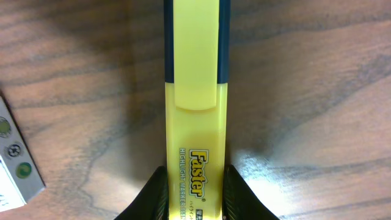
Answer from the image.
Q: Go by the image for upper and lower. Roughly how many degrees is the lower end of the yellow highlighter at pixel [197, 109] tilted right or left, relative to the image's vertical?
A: 1° right
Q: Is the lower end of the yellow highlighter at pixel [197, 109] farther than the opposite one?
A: Yes
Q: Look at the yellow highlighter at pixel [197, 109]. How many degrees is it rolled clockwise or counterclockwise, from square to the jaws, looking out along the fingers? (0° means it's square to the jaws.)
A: 1° counterclockwise
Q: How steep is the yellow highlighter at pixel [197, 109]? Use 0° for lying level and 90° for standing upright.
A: 1°
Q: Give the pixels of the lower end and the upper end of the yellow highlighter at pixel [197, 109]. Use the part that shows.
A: [198, 219] and [195, 0]
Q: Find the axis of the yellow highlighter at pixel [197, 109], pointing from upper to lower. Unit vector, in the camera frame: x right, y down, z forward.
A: [0.02, 0.96, 0.27]
